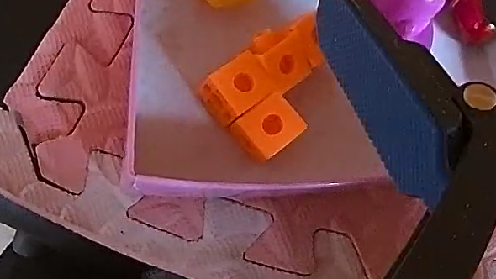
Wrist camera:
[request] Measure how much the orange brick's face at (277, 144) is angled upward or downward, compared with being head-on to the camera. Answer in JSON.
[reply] {"direction": "up", "degrees": 7}
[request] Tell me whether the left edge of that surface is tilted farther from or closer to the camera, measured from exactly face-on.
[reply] Closer
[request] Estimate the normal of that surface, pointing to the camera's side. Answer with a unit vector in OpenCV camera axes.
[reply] x=0.28, y=-0.12, z=-0.95
